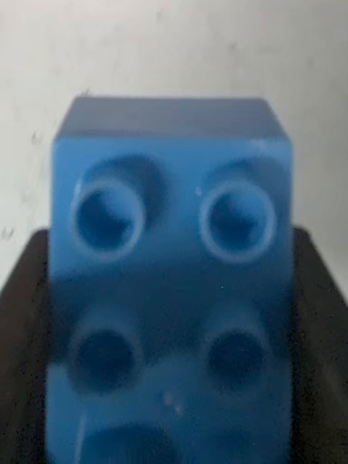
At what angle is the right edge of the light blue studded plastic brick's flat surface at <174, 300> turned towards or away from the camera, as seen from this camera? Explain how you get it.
Normal (right, down, forward): x=-0.01, y=0.36, z=-0.93
Result: 1° towards
